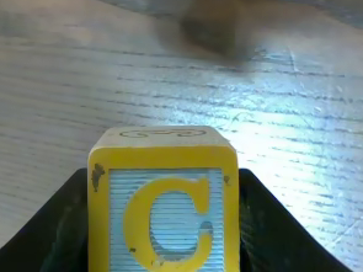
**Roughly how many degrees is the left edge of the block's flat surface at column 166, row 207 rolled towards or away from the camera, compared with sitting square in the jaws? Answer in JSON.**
{"direction": "none", "degrees": 0}

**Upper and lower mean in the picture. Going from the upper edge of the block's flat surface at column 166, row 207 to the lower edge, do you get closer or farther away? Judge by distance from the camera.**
Farther away.

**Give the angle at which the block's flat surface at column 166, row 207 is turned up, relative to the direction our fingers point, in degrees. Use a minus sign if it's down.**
31

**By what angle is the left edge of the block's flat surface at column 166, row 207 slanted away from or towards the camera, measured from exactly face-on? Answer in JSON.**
{"direction": "towards", "degrees": 1}

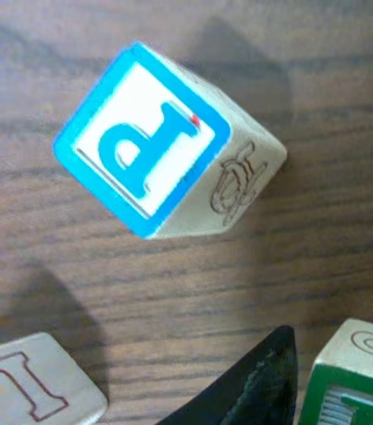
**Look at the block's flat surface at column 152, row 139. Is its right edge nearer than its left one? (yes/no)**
Yes.

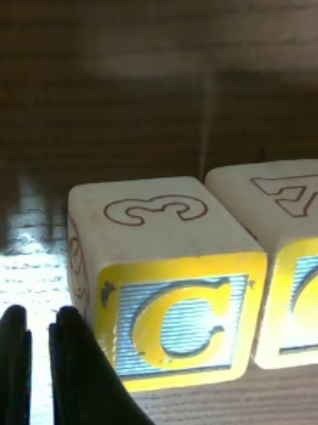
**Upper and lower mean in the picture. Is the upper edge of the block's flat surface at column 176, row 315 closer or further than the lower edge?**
Closer.

